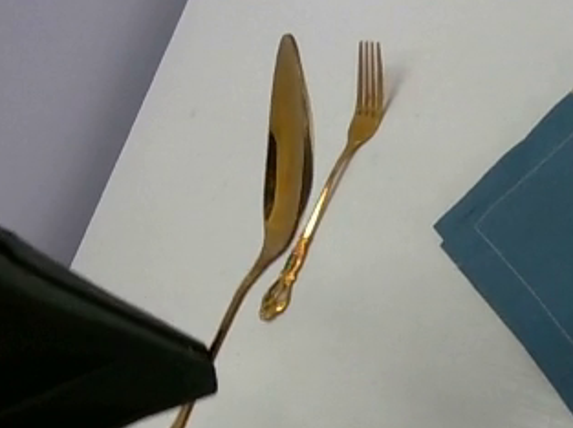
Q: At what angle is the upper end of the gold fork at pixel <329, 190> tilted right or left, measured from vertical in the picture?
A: 26° right
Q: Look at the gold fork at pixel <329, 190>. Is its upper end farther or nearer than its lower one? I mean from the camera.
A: farther
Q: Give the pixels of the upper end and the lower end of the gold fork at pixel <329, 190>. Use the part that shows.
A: <396, 52> and <266, 320>
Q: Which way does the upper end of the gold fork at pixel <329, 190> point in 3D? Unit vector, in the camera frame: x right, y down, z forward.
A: [0.44, -0.89, 0.10]
